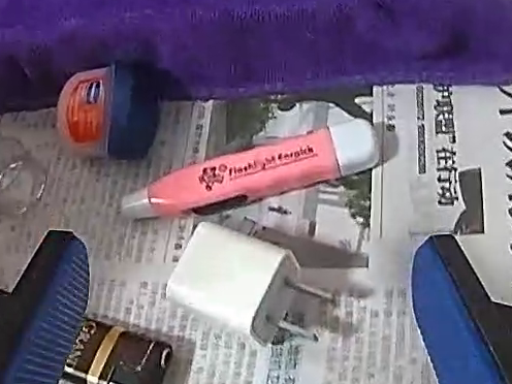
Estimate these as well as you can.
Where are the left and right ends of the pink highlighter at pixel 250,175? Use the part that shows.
121,208 and 379,139
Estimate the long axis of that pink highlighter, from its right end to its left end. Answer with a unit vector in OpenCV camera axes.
x=-0.96, y=0.25, z=0.15
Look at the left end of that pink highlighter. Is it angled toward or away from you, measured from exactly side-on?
Away.
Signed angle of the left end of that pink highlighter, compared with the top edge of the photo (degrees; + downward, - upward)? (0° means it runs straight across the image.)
15
